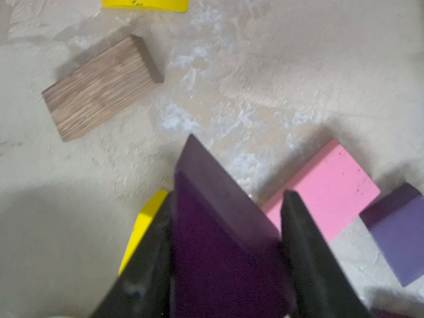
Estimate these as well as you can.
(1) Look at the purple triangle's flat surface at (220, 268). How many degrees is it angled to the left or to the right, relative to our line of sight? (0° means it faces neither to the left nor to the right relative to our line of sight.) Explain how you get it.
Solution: Normal (right, down, forward): (-0.10, 0.03, -0.99)
Result: Left by 4 degrees
